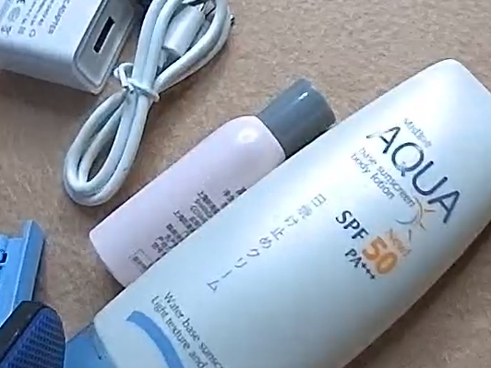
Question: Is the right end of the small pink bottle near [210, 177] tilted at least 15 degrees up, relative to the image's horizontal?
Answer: Yes.

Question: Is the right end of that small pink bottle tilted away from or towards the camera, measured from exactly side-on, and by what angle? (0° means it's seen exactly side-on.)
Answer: Away from the camera by 3 degrees.

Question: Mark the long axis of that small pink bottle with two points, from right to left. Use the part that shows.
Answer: [321, 94] and [101, 259]

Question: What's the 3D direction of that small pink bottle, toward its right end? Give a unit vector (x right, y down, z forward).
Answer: x=0.79, y=-0.60, z=0.09

